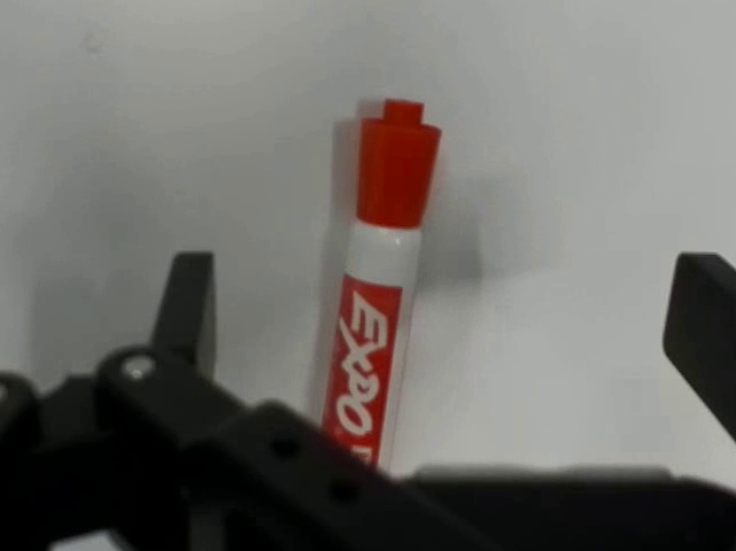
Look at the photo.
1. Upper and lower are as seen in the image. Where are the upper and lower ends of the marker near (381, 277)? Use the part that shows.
(408, 100) and (352, 461)
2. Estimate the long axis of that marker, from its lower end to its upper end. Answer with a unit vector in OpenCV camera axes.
[0.15, -0.95, -0.28]
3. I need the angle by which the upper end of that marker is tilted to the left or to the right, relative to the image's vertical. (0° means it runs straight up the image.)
9° to the right
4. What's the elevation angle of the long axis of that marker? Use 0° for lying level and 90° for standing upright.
0°
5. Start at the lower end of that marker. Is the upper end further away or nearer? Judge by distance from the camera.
nearer
